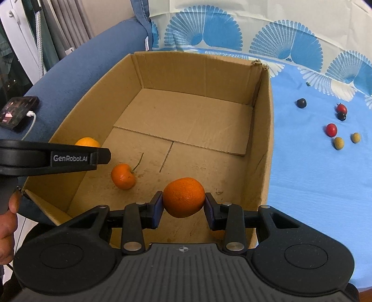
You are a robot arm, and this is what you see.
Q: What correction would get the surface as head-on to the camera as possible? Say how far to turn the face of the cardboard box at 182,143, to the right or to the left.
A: turn it 7 degrees to the right
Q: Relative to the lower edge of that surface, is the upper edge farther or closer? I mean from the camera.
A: farther
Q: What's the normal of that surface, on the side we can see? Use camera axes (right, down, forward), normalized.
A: [-0.09, -0.54, -0.83]
